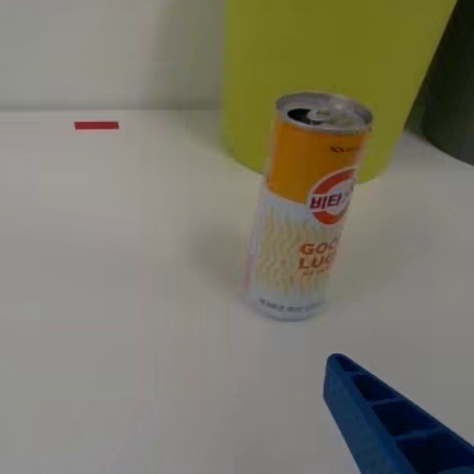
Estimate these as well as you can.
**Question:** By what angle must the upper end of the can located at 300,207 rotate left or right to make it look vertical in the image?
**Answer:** Turn it left by 13°.

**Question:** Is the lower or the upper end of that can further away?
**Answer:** Lower.

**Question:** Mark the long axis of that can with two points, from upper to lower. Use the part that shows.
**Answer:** 326,94 and 275,317

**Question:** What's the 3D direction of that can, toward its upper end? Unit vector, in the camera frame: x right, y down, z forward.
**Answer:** (0.14, -0.82, -0.56)

